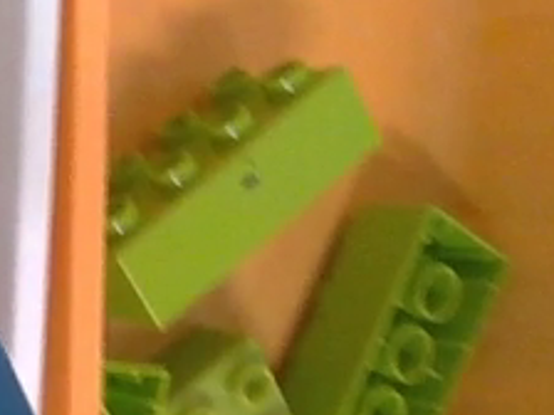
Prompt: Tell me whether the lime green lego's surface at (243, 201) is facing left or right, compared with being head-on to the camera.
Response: Right

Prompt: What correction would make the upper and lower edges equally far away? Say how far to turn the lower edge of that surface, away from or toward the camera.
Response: Turn it toward the camera by 3 degrees

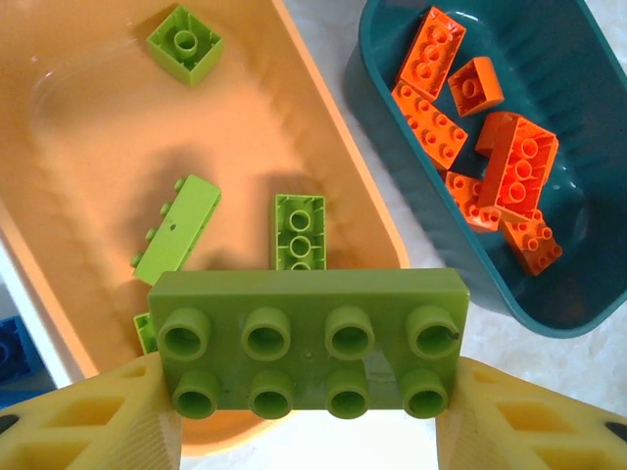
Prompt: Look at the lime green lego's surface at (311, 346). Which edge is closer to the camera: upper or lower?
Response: The upper edge

